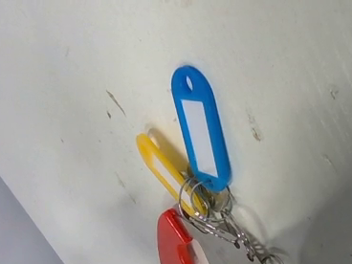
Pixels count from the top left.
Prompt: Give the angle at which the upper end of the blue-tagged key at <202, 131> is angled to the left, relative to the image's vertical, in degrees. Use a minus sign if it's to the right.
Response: 13

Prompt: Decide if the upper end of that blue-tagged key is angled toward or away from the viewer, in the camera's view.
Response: Toward.

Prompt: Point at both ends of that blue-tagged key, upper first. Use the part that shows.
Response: <186, 65> and <216, 192>

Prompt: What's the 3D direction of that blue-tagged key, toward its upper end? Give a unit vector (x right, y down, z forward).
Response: (-0.23, -0.93, -0.27)

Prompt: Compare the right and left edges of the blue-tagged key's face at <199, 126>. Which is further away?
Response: Left.

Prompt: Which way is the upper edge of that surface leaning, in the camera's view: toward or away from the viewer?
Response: Toward.

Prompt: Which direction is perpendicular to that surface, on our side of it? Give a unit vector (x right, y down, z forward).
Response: (-0.80, 0.34, -0.49)

